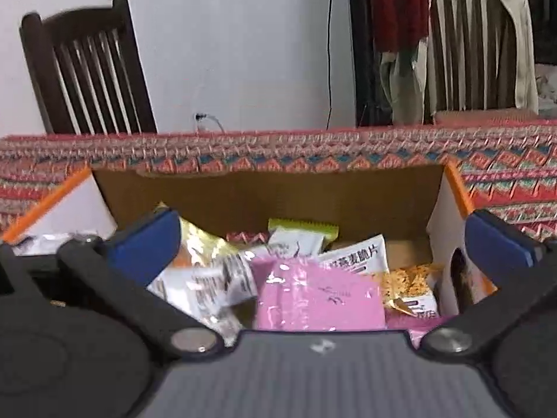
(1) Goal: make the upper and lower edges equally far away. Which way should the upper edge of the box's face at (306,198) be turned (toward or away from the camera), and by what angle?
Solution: turn it away from the camera by 29 degrees
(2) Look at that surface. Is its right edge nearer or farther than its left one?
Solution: nearer
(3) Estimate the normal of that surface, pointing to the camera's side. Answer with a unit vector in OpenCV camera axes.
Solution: x=-0.19, y=0.49, z=-0.85
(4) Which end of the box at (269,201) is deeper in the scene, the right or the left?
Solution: left
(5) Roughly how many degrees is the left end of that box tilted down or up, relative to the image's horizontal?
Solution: up by 2 degrees
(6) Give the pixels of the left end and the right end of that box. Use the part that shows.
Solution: (93,189) and (445,202)
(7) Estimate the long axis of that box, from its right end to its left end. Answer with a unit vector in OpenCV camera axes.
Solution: x=-0.98, y=-0.03, z=0.20
